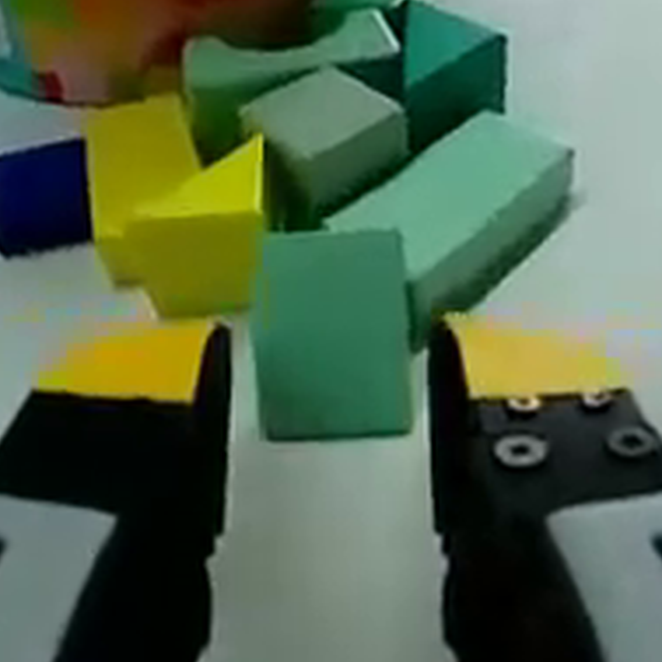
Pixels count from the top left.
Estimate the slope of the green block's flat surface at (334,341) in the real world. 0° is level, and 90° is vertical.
41°
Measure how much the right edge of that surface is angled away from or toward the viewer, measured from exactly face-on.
0°
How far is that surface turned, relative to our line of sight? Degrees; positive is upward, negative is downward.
-2
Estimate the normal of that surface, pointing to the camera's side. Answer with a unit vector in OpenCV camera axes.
x=0.00, y=0.02, z=-1.00
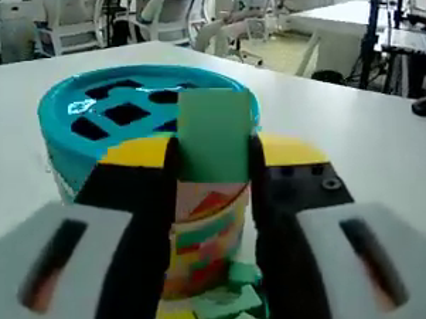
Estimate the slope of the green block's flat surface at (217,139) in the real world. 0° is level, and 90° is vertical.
66°
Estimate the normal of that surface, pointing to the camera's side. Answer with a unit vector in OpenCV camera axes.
x=-0.03, y=0.21, z=-0.98
